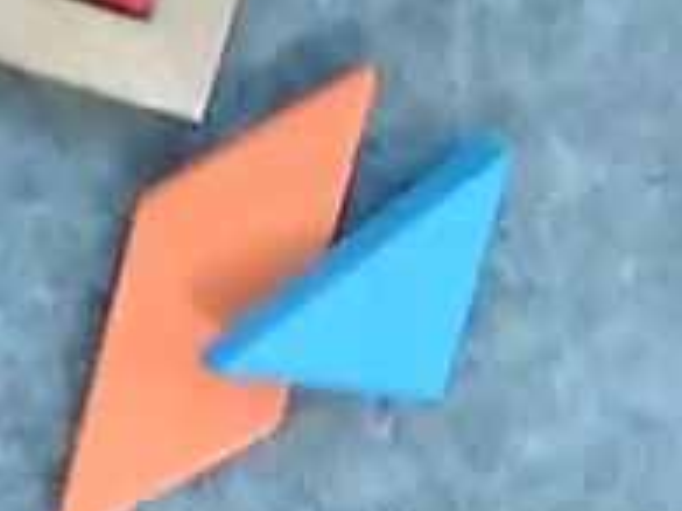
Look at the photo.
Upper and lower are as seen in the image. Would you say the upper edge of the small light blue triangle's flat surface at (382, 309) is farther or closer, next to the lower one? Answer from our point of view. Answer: closer
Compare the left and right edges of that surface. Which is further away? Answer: right
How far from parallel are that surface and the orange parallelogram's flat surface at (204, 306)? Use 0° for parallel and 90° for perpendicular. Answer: 32°
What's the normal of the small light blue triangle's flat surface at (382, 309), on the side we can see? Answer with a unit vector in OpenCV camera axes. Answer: x=0.55, y=0.22, z=-0.80
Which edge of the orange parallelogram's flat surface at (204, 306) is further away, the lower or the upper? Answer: lower
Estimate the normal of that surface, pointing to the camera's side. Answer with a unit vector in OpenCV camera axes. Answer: x=0.04, y=0.17, z=-0.98
